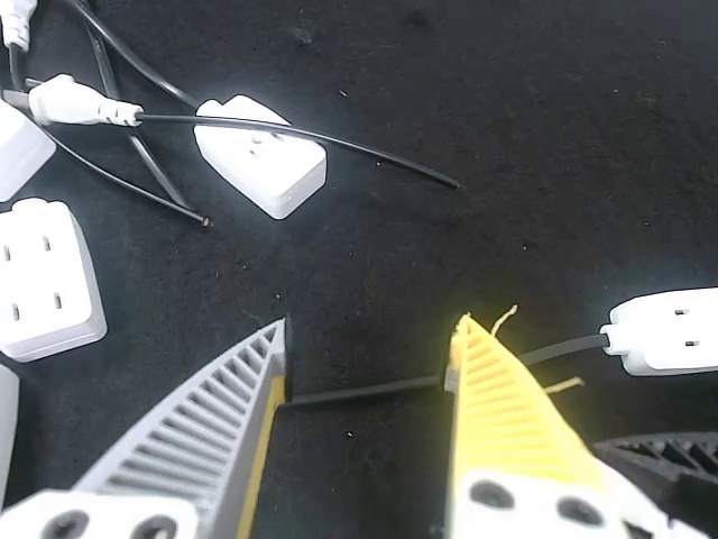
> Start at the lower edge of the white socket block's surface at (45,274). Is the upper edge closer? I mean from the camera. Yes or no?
no
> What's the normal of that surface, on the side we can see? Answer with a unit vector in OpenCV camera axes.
(0.19, -0.42, -0.89)
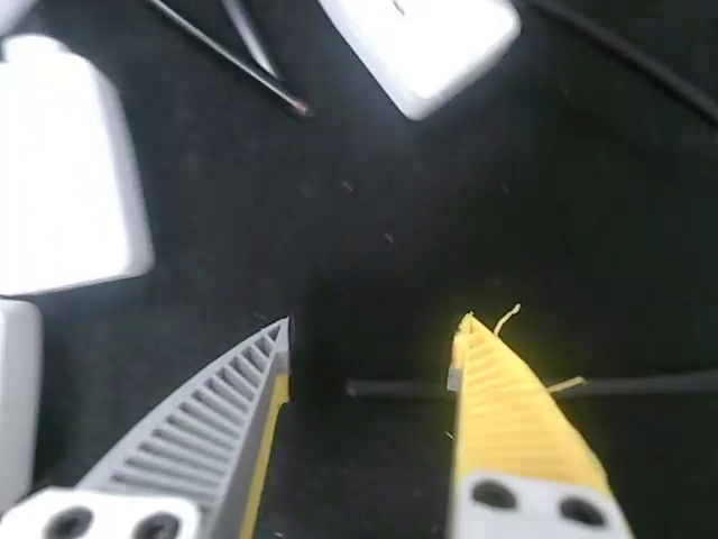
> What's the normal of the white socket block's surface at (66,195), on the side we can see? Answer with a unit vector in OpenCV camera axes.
(0.16, 0.06, -0.99)
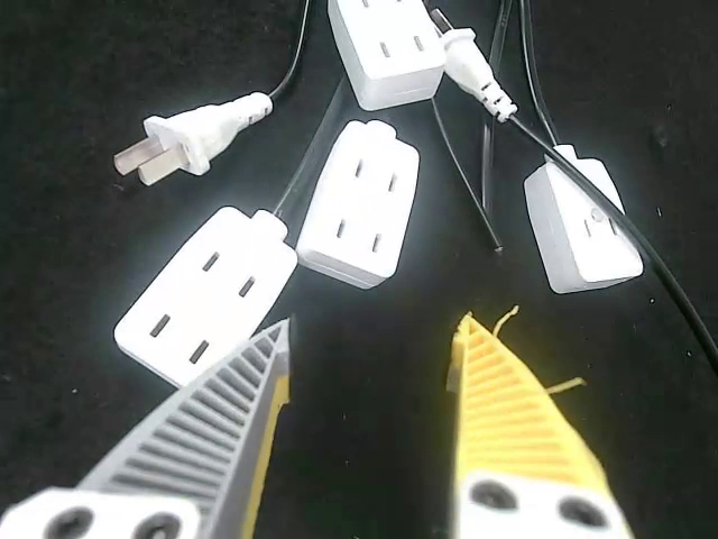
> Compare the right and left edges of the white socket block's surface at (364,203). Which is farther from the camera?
right
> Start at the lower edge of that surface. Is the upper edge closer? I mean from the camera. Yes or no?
no
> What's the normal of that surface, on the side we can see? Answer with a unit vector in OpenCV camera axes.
(0.33, -0.23, -0.92)
